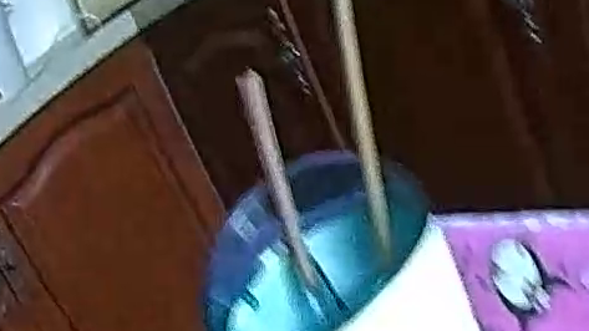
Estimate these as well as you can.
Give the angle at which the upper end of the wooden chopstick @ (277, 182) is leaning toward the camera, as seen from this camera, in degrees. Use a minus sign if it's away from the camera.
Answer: -7
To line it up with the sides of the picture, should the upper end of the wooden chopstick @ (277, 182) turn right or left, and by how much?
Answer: Turn it right by 16 degrees.
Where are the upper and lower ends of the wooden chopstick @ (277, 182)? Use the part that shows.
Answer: (248, 69) and (312, 293)
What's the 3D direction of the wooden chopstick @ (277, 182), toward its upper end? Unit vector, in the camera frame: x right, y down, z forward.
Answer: [-0.33, -0.94, 0.13]
